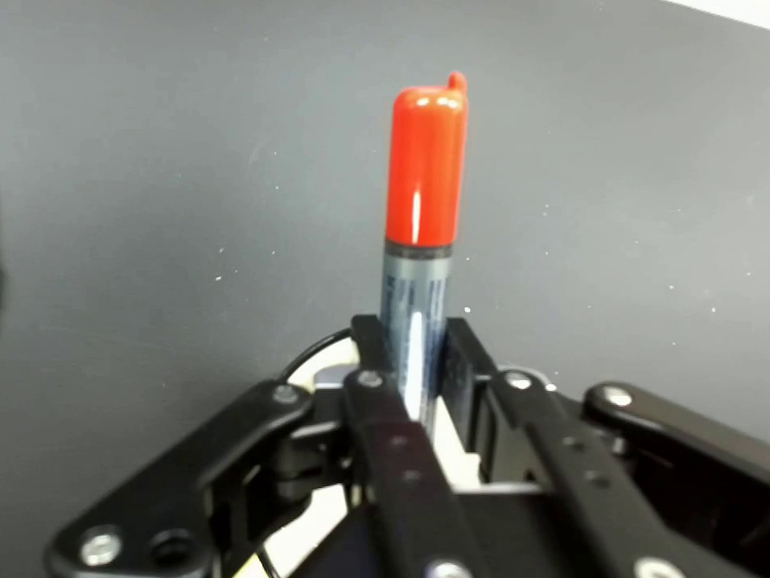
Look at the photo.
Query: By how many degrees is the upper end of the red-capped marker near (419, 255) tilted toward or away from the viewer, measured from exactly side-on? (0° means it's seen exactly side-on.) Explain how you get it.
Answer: Ends: upper (433, 72); lower (406, 430)
Axis, lower to upper (right, down, forward): x=0.05, y=-0.95, z=-0.31
Result: Toward by 16°.
